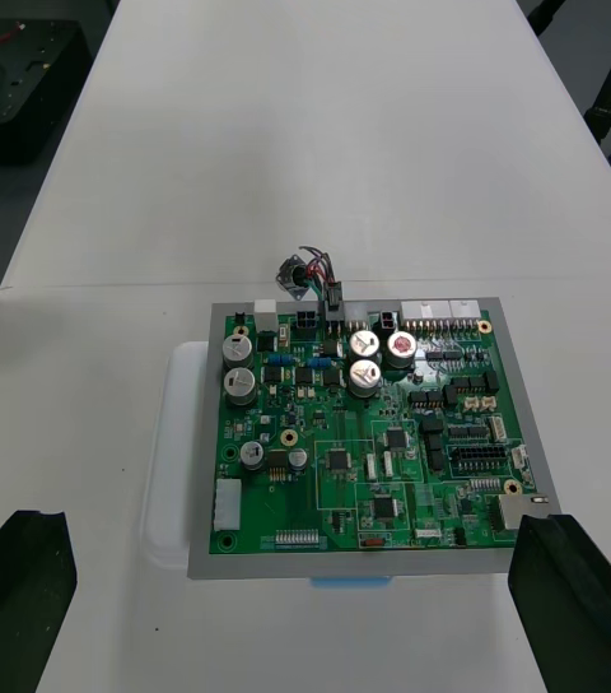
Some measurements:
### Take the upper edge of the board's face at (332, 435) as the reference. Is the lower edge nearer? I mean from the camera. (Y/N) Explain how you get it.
Normal (right, down, forward): (0.00, -0.46, -0.89)
Result: Y

